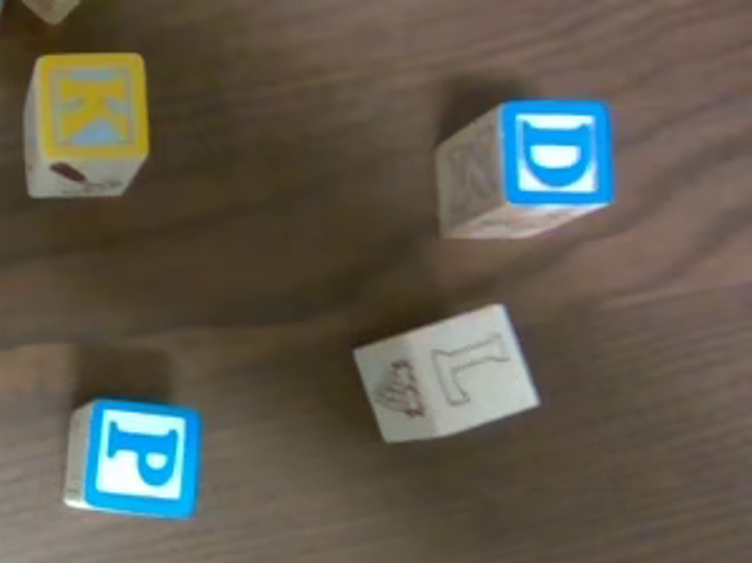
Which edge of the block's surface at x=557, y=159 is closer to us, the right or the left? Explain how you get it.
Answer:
Normal (right, down, forward): [0.48, -0.21, -0.85]
Result: the left edge
